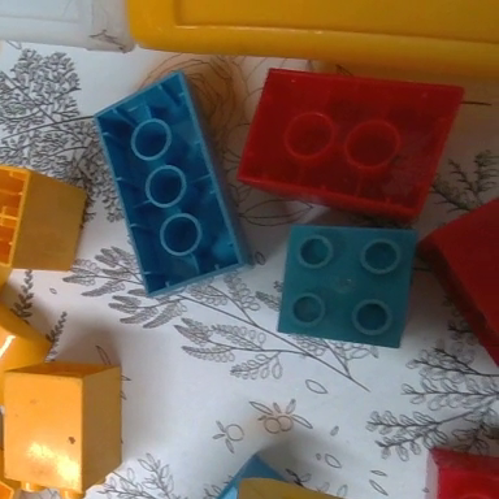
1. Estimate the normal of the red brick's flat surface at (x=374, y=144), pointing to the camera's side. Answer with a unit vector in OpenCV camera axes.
x=-0.26, y=0.01, z=-0.97
